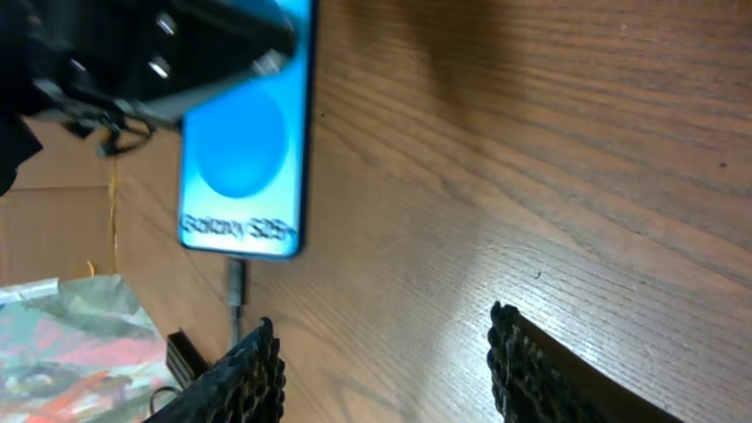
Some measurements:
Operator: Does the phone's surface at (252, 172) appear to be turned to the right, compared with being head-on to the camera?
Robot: nope
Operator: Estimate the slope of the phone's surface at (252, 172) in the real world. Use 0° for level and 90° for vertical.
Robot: 25°
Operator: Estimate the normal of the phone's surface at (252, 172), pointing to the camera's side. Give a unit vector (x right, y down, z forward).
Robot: [-0.30, -0.01, -0.95]
